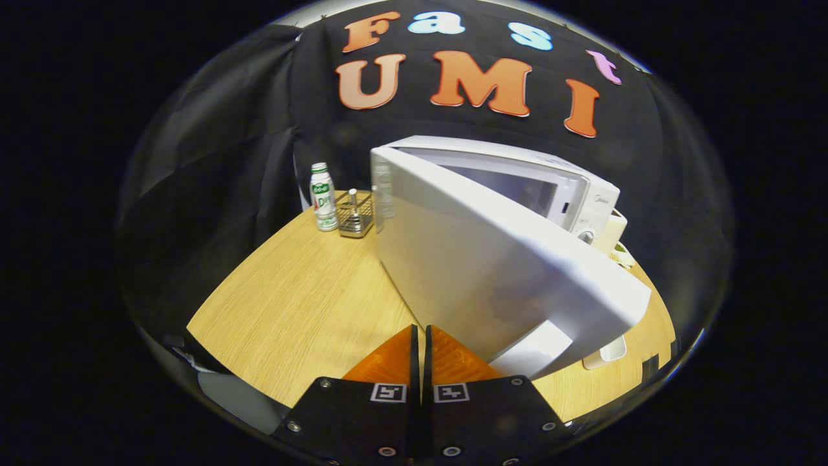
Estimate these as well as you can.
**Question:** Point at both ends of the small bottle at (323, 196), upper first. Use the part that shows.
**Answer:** (319, 162) and (329, 230)

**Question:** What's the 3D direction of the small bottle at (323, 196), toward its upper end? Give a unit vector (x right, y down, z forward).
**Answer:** x=-0.04, y=-0.93, z=-0.36

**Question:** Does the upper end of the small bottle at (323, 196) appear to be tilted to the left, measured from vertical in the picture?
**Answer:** Yes

